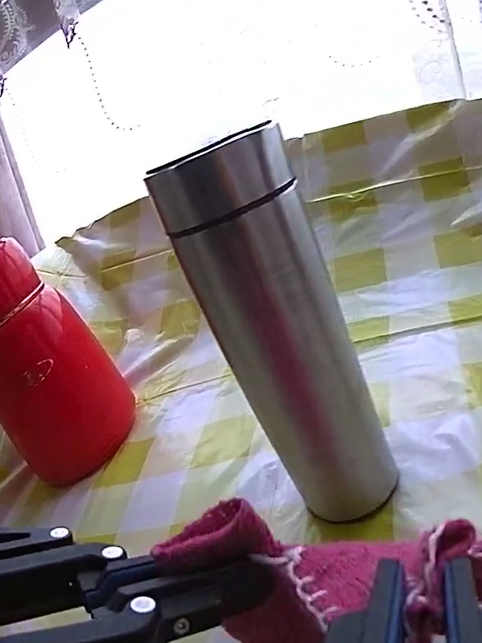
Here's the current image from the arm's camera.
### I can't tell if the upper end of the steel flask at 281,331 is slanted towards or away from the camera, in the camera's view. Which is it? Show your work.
Ends: upper 210,142; lower 362,519
Axis, lower to upper (right, down, forward): [-0.38, -0.84, -0.39]
Result: Towards the camera.

